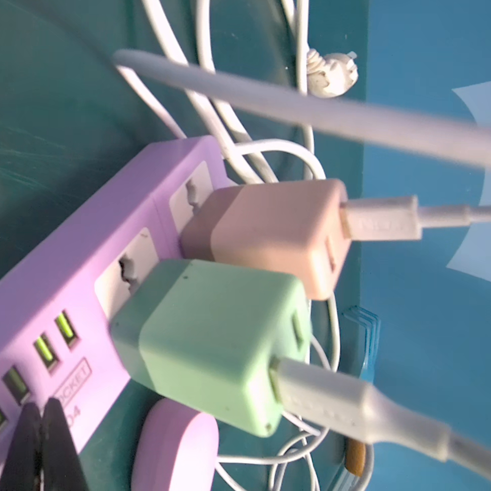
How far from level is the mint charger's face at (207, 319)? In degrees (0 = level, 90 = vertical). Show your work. Normal (right, down, forward): [-0.11, -0.76, -0.64]
Up: [0.92, 0.09, -0.38]
Result: 86 degrees
